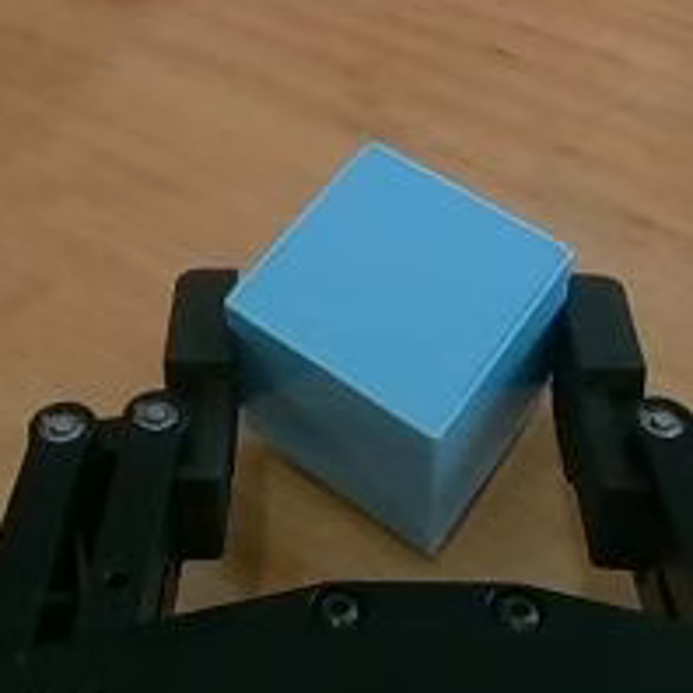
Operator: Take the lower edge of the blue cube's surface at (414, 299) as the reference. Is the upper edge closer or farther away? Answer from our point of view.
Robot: Farther away.
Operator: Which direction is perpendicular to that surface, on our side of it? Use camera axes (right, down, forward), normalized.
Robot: (-0.01, -0.51, -0.86)
